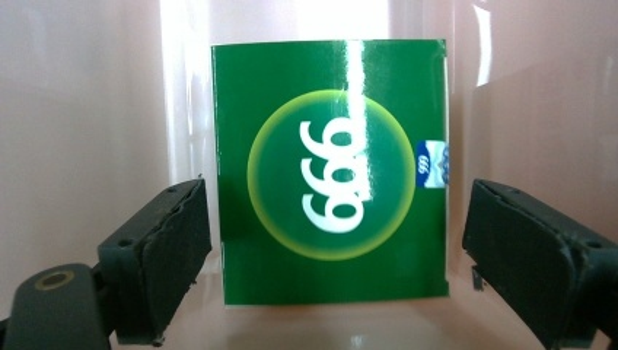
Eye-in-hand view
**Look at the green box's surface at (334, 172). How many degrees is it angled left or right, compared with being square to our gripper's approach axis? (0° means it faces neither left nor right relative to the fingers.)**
0 degrees.

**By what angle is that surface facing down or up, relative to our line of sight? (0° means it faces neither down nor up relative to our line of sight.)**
4 degrees down.

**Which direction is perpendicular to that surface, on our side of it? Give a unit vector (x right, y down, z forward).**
[0.00, 0.07, -1.00]

